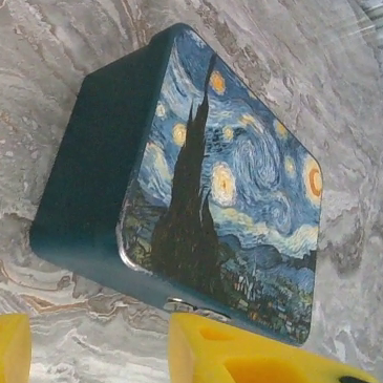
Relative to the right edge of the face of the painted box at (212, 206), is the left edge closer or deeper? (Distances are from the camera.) closer
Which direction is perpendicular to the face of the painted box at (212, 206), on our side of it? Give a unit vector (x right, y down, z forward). (0.79, -0.10, -0.60)
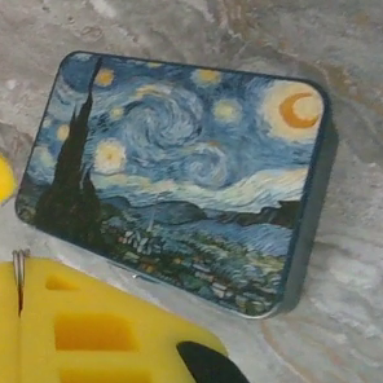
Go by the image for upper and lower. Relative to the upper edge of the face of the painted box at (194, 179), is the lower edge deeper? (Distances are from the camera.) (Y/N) N
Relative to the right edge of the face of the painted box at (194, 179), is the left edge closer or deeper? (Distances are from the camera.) deeper
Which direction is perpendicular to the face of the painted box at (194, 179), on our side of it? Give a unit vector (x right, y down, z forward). (-0.30, -0.16, -0.94)
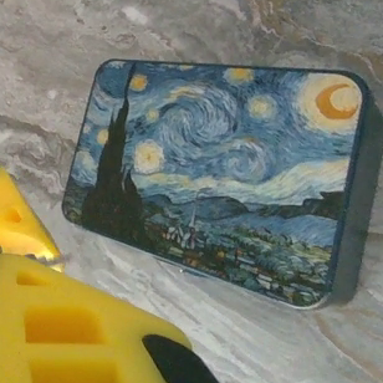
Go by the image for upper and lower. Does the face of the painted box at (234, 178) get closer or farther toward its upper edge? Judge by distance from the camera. farther
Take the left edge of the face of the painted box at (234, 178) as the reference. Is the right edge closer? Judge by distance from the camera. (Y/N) Y
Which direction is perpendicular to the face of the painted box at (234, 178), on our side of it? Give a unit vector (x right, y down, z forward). (-0.39, -0.13, -0.91)
